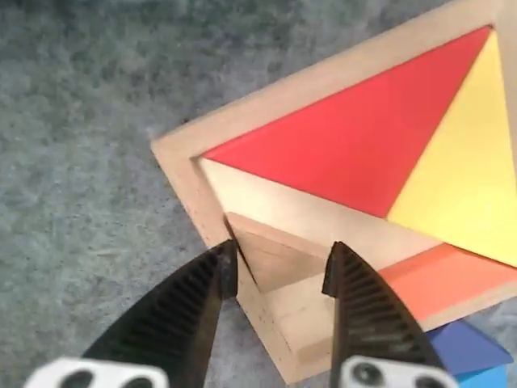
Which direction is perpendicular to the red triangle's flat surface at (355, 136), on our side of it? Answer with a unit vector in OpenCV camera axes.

(0.15, 0.38, -0.91)

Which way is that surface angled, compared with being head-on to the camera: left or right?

right

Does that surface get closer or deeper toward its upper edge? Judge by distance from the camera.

closer

